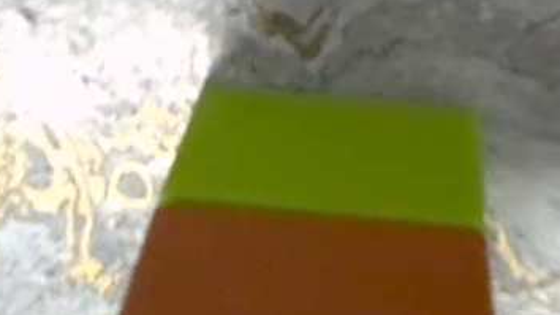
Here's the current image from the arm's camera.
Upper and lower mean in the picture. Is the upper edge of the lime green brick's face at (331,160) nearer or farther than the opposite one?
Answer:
Farther
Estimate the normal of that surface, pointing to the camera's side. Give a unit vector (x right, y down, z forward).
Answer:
(0.05, -0.85, -0.53)
